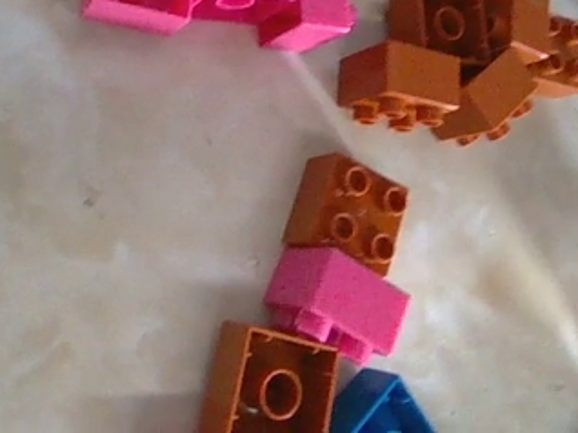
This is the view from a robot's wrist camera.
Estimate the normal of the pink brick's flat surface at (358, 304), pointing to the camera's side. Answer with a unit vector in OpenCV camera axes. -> [0.46, -0.06, -0.88]
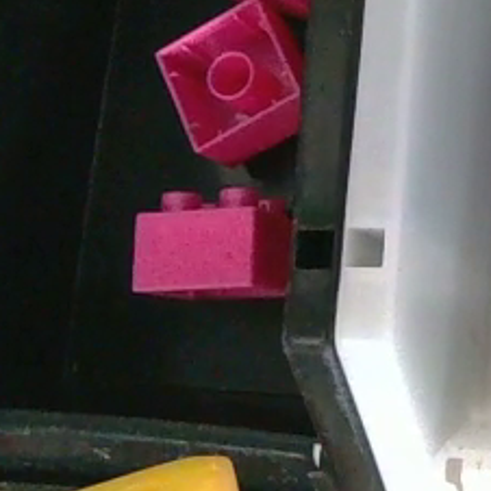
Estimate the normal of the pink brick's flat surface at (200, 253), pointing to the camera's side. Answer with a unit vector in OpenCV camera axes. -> [-0.46, -0.11, -0.88]
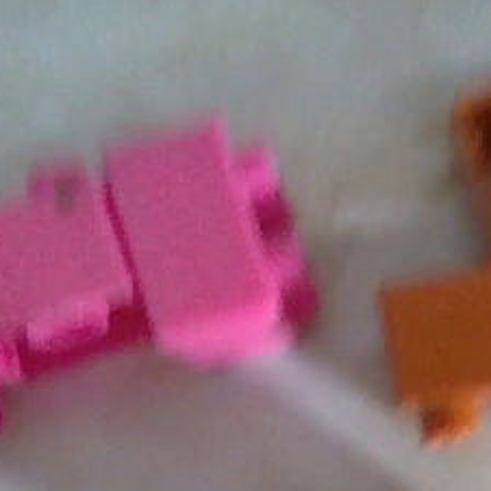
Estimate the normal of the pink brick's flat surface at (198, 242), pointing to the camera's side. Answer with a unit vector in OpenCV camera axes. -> [-0.22, -0.26, -0.94]
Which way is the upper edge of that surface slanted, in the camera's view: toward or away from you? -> away
